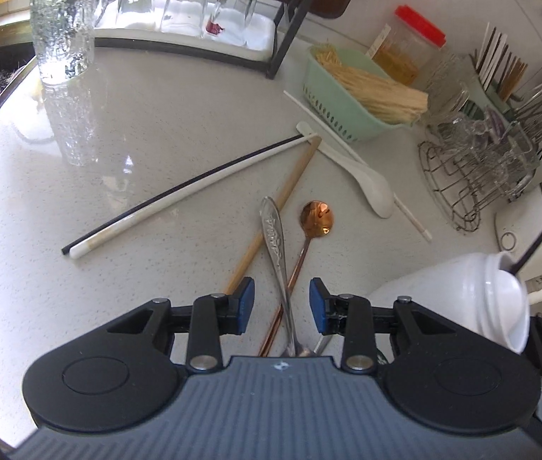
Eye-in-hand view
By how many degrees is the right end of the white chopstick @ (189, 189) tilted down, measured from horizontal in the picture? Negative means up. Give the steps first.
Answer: Ends: right (317, 133); left (70, 256)
Result: -26
